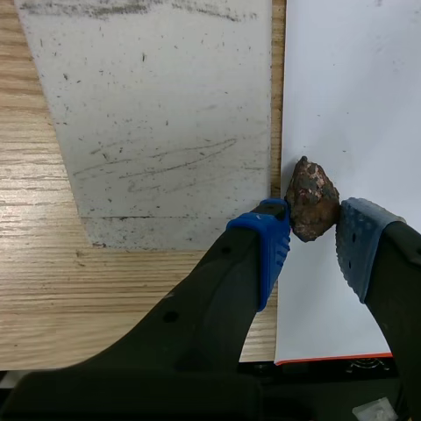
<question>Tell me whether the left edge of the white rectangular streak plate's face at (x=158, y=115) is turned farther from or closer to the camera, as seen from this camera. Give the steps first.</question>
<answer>Normal (right, down, forward): x=-0.11, y=0.50, z=-0.86
Result: Farther</answer>
